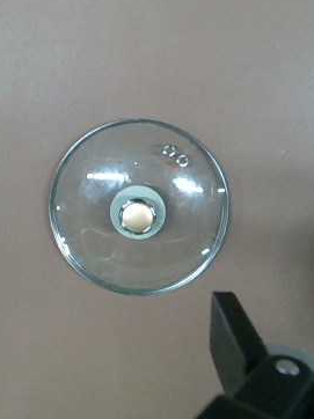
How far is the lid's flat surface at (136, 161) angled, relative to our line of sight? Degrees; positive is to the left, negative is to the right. 0
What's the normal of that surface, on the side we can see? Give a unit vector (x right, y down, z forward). [0.04, 0.22, -0.97]
